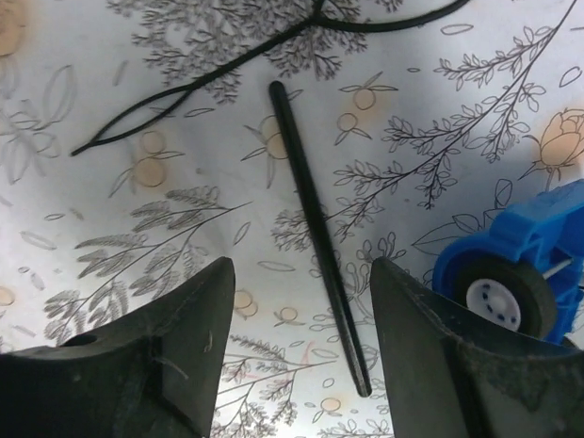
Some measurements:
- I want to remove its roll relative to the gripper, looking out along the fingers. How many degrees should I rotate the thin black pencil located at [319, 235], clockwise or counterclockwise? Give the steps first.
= Ends: upper [275, 81]; lower [366, 397]
Axis, lower to upper (right, down, forward): x=-0.27, y=-0.88, z=-0.40
Fingers: x=0.02, y=-0.77, z=0.64
Result: turn it 16° clockwise
